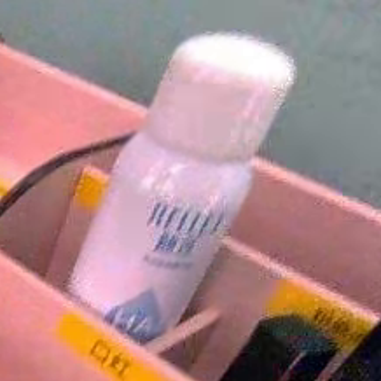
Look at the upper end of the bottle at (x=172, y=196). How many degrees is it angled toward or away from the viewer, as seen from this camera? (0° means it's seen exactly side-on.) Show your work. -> Ends: upper (x=248, y=36); lower (x=109, y=330)
Axis, lower to upper (right, down, forward): [0.36, -0.89, -0.28]
Result: 18° toward
